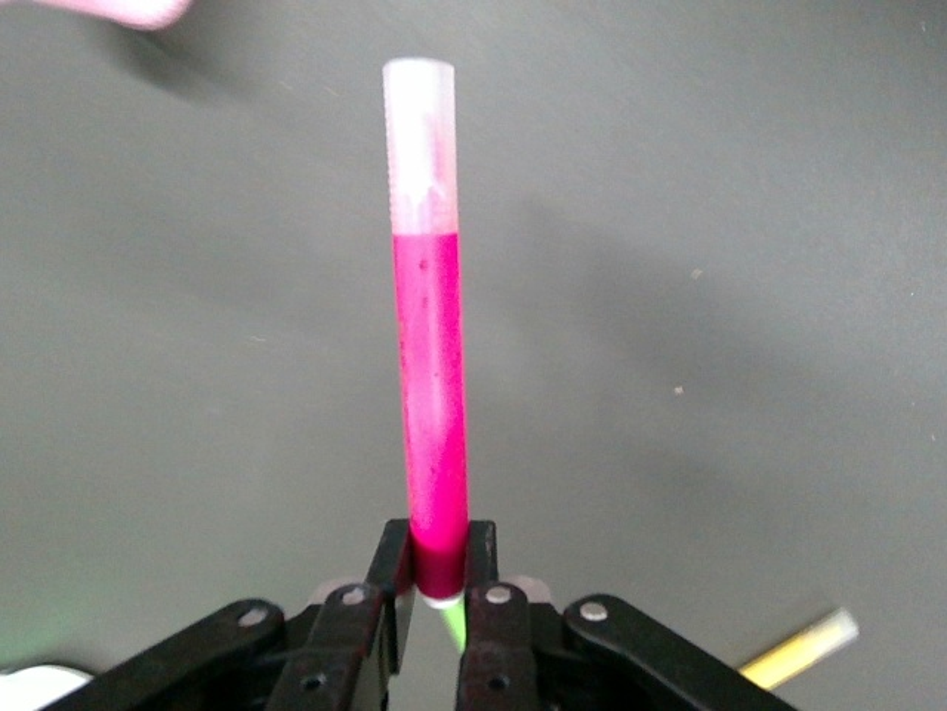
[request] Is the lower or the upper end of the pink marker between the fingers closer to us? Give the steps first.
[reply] Ends: upper (x=416, y=59); lower (x=445, y=606)
Axis, lower to upper (right, down, forward): x=-0.04, y=-0.98, z=-0.19
Result: The upper end.
